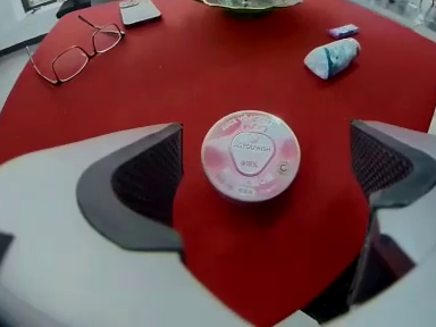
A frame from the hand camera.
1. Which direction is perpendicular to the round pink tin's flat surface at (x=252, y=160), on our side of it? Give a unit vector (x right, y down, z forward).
[-0.15, -0.31, -0.94]
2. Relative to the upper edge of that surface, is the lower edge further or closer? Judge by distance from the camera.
Closer.
